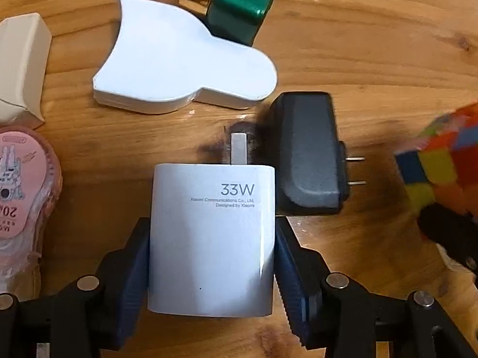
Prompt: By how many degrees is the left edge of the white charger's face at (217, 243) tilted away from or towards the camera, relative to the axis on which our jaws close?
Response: 0°

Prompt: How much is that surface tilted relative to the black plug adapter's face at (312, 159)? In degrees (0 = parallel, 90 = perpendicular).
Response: 6°

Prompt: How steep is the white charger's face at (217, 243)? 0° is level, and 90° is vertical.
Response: 9°

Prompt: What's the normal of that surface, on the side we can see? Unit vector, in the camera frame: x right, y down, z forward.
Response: [0.11, -0.19, -0.98]

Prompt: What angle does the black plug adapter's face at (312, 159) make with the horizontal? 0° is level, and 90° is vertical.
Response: 4°

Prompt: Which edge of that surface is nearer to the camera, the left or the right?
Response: Left

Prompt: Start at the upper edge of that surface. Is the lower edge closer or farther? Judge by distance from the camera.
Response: Closer

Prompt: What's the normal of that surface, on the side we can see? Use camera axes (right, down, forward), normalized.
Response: [0.20, -0.16, -0.97]

